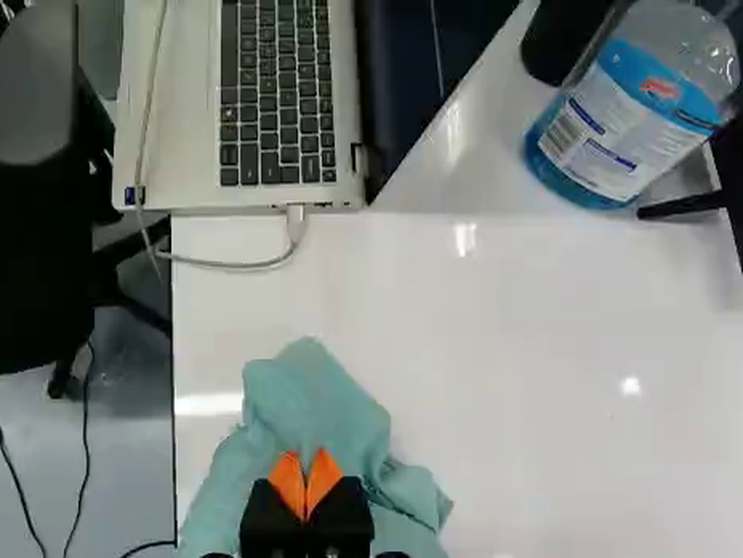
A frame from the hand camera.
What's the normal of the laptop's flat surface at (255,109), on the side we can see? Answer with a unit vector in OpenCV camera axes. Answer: [0.17, -0.42, -0.89]
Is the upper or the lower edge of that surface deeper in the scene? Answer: upper
